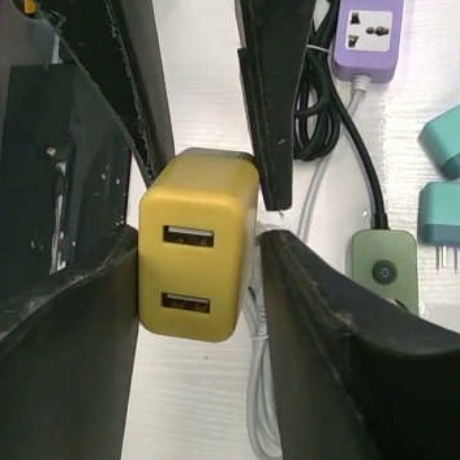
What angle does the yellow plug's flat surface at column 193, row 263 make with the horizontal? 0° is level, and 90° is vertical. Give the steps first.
Normal (right, down, forward): x=-0.13, y=0.37, z=-0.92
Up: x=-0.20, y=-0.08, z=-0.98
Result: 27 degrees

